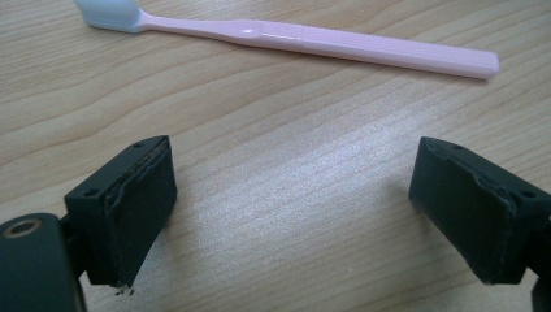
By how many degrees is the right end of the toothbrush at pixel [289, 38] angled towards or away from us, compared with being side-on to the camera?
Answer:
6 deg towards
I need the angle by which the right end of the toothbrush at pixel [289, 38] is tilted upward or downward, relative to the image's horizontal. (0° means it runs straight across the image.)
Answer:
7 deg down
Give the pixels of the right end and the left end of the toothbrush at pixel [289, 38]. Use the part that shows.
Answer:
[501, 64] and [76, 14]
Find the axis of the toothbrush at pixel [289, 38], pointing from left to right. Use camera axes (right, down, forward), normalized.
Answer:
[0.99, 0.15, -0.07]
